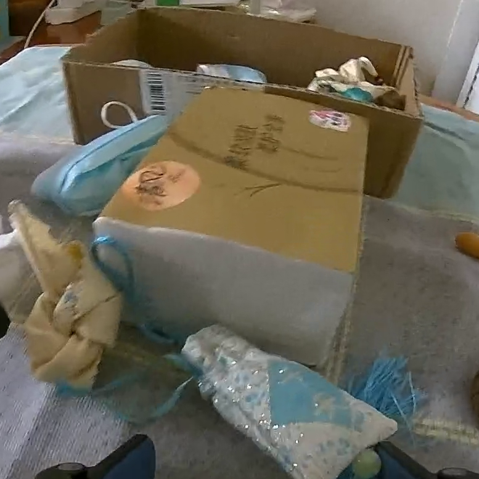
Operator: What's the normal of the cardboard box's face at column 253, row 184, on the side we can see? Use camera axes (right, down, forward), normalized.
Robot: x=0.08, y=-0.73, z=-0.68
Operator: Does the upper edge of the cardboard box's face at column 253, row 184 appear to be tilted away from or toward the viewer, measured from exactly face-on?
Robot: away
